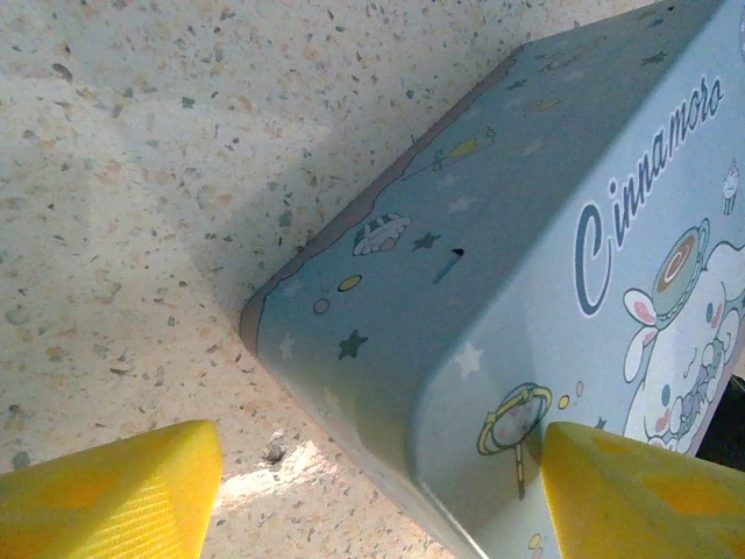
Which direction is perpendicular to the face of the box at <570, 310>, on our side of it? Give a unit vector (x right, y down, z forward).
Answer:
[0.59, 0.13, -0.80]
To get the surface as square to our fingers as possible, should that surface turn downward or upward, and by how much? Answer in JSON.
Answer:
{"turn": "down", "degrees": 18}
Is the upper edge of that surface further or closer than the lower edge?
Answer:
Closer
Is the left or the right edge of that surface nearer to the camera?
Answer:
Left
